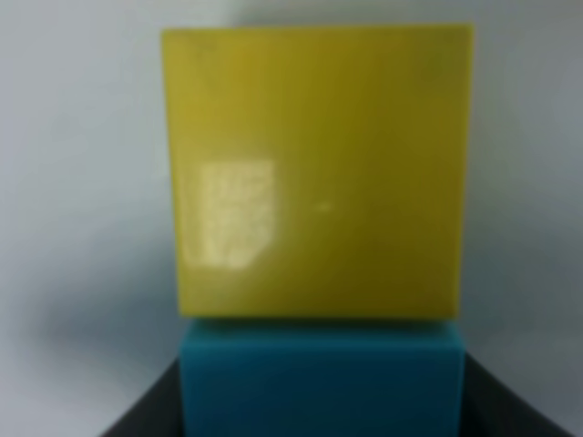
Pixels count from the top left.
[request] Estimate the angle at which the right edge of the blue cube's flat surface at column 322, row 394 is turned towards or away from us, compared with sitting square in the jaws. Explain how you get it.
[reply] Normal (right, down, forward): x=-0.05, y=0.13, z=-0.99
Line between the fingertips: x=1.00, y=-0.01, z=0.00
Result: Towards us by 3°
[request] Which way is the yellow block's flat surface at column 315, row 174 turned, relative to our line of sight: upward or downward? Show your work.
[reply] Normal (right, down, forward): x=-0.08, y=0.23, z=-0.97
Result: Downward
